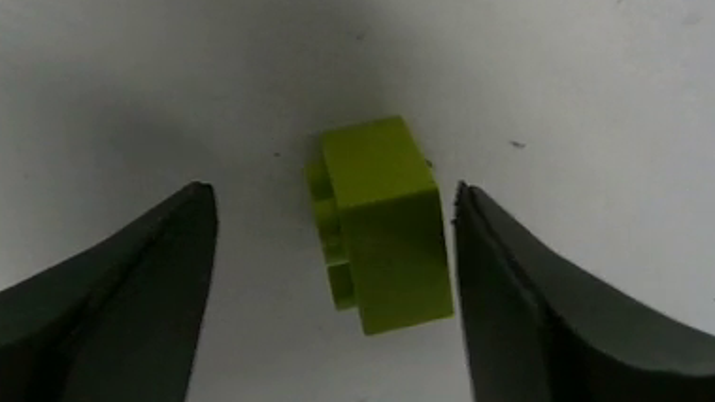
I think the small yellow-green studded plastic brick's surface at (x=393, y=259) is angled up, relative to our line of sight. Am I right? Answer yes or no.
no

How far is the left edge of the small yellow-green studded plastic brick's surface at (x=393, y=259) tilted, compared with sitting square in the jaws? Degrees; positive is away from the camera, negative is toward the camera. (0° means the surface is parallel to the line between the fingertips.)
-12

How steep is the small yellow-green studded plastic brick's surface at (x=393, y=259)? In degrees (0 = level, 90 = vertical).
2 degrees

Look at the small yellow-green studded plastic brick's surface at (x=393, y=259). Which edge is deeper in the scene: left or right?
right

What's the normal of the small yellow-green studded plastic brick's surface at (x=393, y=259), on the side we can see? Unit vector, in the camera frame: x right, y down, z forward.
x=0.19, y=0.50, z=-0.85

